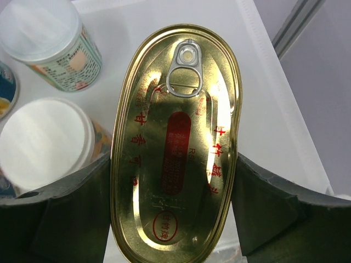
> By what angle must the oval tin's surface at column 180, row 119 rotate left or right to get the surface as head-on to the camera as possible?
0°.
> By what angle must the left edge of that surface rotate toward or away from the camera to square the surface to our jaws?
Turn it toward the camera by 1°.
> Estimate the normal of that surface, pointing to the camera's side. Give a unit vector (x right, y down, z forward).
(-0.02, 0.02, -1.00)
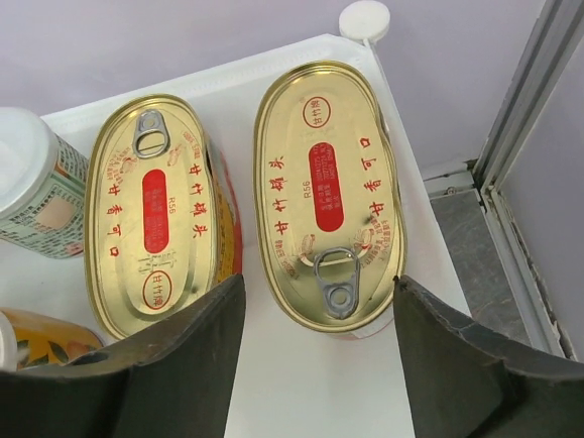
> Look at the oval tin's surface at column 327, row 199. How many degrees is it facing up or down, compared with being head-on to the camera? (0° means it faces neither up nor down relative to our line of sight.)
Up by 26°.
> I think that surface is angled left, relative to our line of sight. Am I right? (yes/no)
Yes.
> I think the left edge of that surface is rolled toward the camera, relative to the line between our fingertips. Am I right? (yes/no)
No.
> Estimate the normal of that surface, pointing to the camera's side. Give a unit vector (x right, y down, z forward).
(-0.28, -0.38, -0.88)
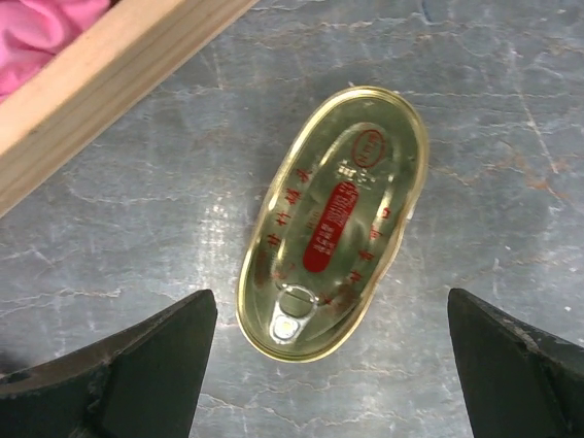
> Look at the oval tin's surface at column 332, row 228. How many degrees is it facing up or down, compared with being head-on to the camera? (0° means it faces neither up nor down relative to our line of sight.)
Down by 5°.
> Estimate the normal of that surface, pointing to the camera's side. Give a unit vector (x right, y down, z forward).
(-0.01, 0.06, -1.00)
